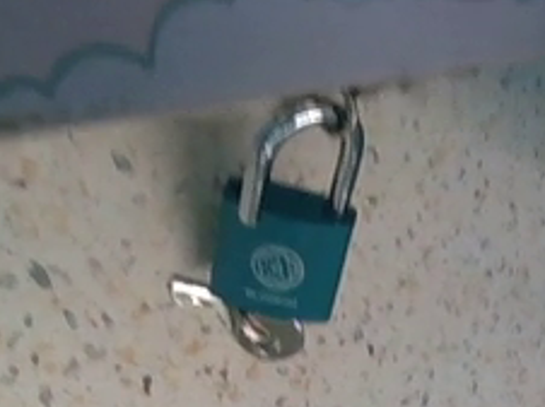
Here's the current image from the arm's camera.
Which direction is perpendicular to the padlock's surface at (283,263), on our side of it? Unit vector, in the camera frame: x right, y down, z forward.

[0.02, 0.46, -0.89]

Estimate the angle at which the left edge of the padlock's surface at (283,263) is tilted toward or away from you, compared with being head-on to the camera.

2° toward.

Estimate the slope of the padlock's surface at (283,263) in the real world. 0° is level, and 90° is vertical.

45°.

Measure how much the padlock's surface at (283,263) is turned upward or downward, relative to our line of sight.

31° down.

